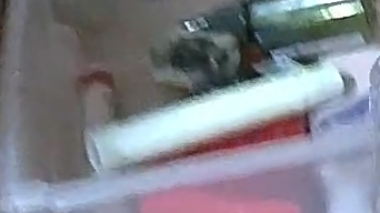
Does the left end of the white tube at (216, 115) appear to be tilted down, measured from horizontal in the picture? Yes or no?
Yes.
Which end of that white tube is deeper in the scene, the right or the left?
The right end.
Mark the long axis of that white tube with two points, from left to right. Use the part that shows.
(88, 156) and (344, 75)
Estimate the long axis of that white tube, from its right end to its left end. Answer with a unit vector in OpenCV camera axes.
(-0.88, 0.27, -0.38)
